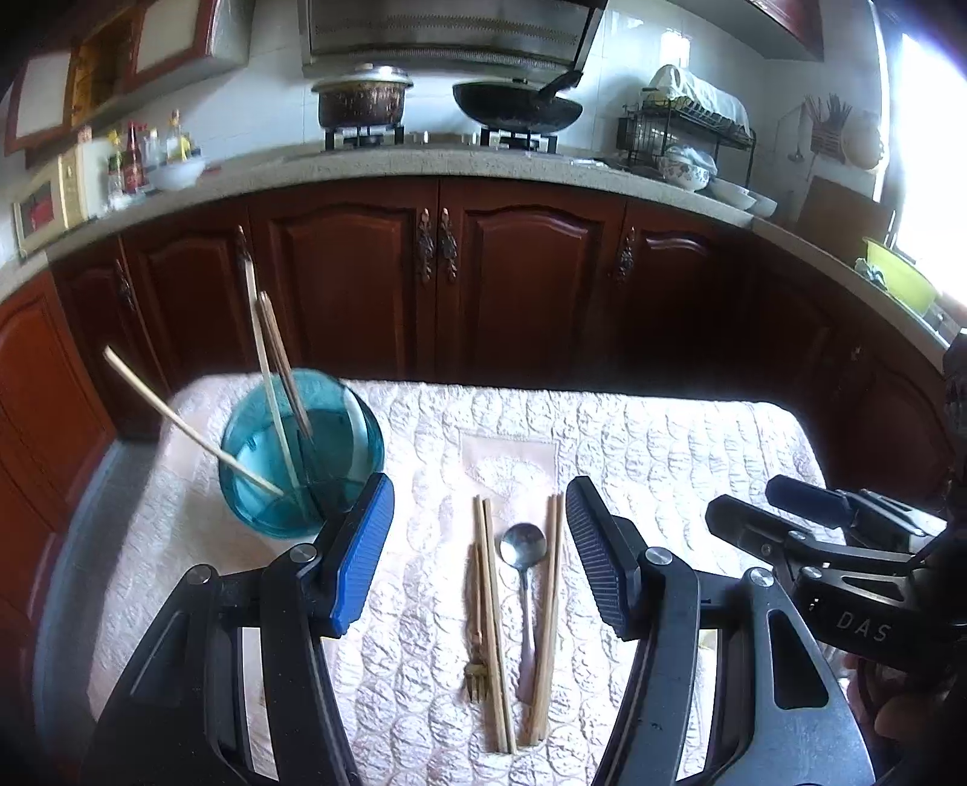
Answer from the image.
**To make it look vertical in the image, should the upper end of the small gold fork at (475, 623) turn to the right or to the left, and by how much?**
turn it 1° right

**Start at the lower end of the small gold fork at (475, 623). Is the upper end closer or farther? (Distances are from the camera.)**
farther

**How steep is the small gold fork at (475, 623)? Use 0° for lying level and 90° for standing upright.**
2°

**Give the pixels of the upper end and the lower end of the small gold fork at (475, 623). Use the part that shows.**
(473, 543) and (477, 702)

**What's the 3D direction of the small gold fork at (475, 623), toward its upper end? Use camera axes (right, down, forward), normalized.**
[-0.04, -0.63, 0.78]

